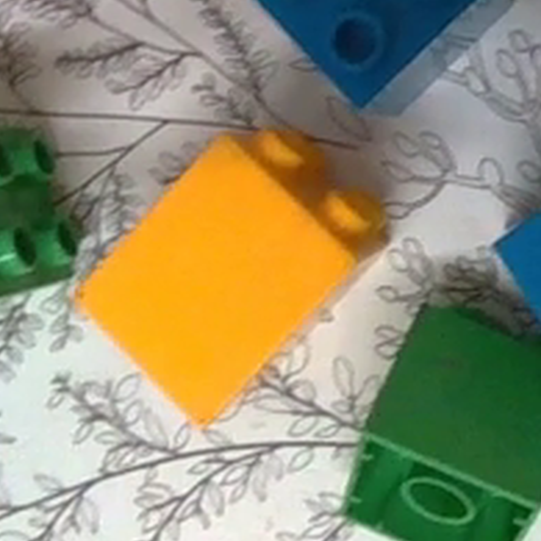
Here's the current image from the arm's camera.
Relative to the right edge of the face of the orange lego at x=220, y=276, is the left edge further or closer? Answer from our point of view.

Further

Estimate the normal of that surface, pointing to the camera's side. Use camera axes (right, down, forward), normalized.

x=-0.25, y=0.10, z=-0.96

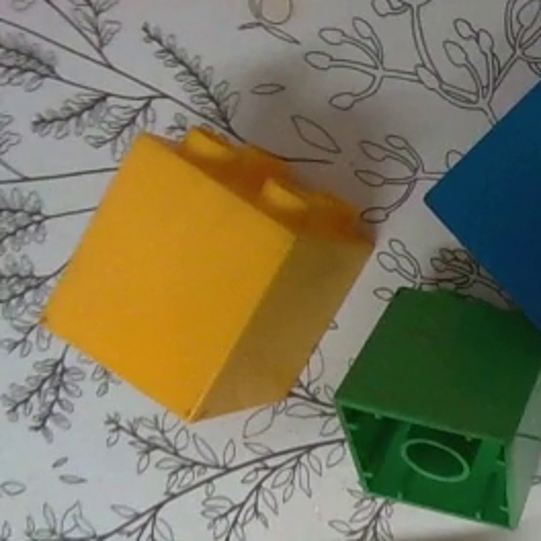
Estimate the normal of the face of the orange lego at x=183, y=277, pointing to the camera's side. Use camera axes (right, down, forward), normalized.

x=-0.48, y=-0.02, z=-0.88

